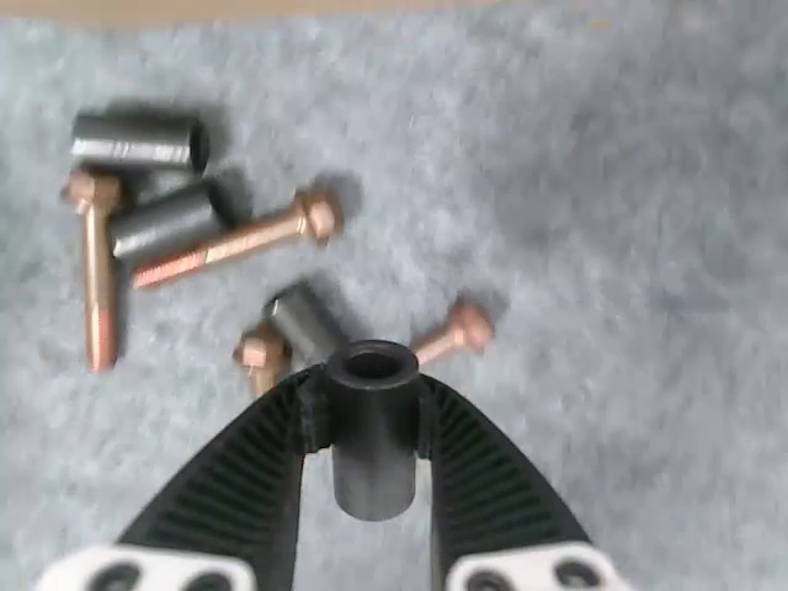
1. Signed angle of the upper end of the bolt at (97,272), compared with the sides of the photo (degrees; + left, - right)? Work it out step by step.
Ends: upper (90,171); lower (104,371)
Result: 4
